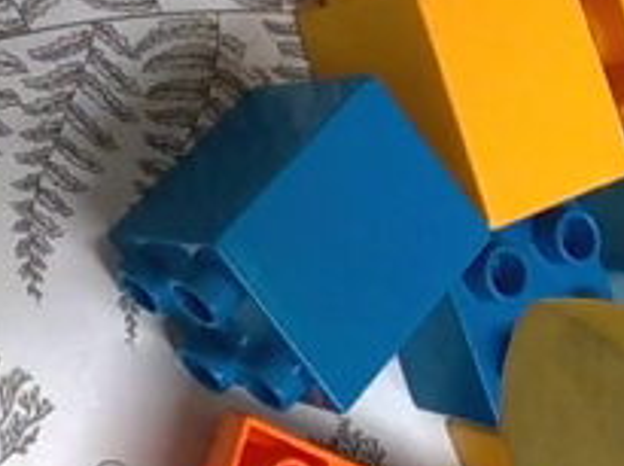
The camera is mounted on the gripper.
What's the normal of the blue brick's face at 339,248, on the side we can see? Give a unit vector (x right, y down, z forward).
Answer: x=0.58, y=0.02, z=-0.81
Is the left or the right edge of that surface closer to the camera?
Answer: Left.
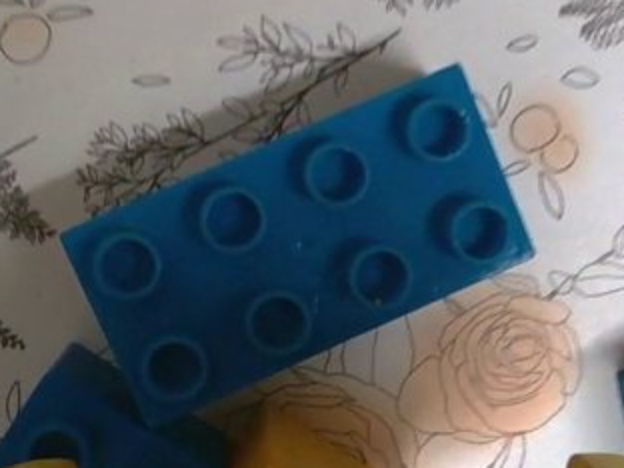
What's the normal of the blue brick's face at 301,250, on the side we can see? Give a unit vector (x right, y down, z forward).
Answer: x=0.09, y=0.06, z=-0.99
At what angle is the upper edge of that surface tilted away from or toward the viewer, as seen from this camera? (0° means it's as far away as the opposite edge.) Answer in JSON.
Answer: {"direction": "toward", "degrees": 5}
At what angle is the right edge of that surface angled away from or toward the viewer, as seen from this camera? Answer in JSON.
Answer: {"direction": "away", "degrees": 4}
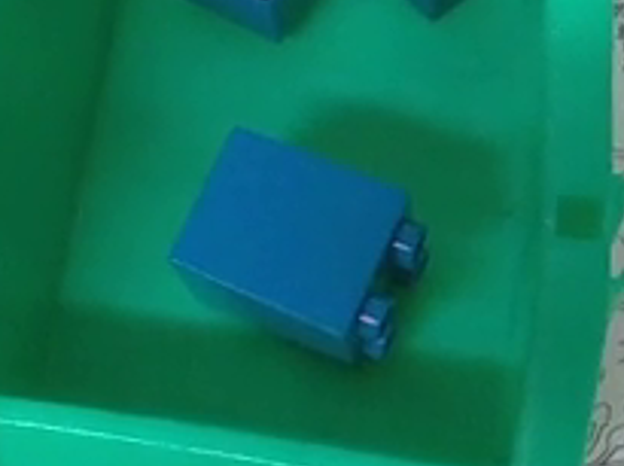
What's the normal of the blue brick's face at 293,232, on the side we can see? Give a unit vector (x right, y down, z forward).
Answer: x=-0.12, y=-0.29, z=-0.95
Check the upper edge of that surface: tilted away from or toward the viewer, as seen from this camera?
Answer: Away.
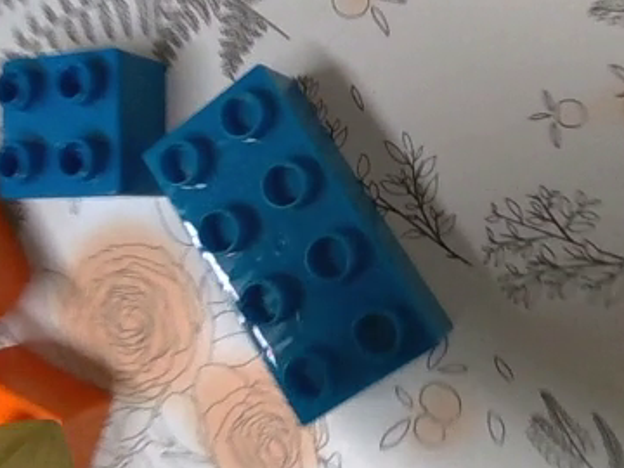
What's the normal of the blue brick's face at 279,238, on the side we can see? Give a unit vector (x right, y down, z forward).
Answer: x=-0.29, y=0.00, z=-0.96
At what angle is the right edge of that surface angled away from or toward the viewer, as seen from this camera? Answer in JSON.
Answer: {"direction": "toward", "degrees": 20}
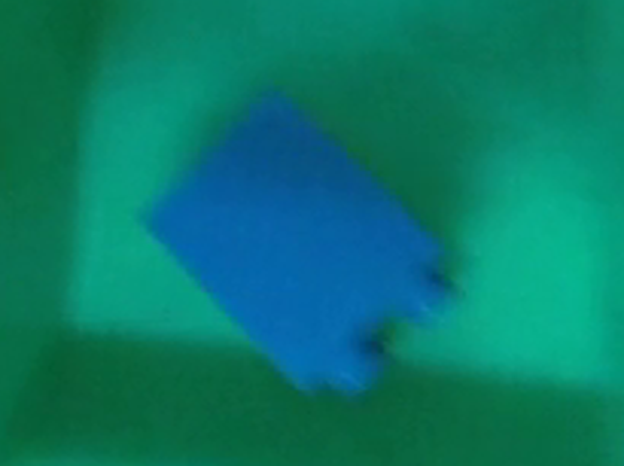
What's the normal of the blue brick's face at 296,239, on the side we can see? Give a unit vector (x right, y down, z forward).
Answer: x=-0.17, y=-0.08, z=-0.98
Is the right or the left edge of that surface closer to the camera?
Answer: Right.
